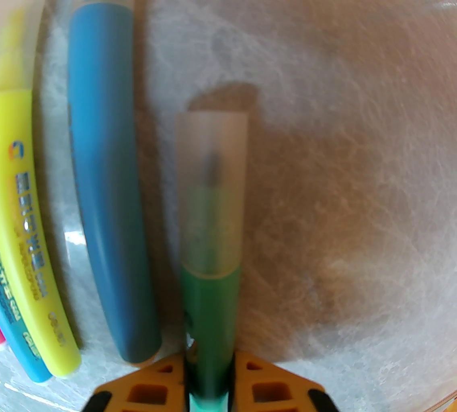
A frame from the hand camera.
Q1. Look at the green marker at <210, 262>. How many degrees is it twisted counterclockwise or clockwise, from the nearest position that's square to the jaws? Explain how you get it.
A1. Ends: upper <211, 111>; lower <207, 410>
Axis, lower to upper (right, down, forward): (0.03, -0.97, -0.26)
Fingers: (-0.09, -0.41, 0.91)
Result: 1 deg clockwise

